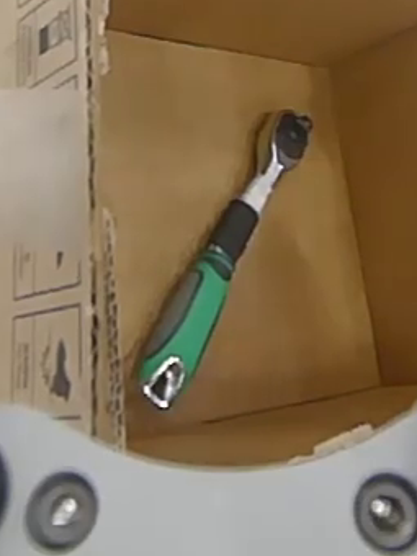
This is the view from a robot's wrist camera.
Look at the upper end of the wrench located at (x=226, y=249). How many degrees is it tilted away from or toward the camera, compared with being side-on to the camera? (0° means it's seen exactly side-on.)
away by 32°
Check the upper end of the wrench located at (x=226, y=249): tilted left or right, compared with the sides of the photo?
right
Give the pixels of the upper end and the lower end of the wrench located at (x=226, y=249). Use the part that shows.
(x=301, y=111) and (x=144, y=401)
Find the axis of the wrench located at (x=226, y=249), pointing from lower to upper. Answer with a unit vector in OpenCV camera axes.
[0.44, -0.76, 0.48]
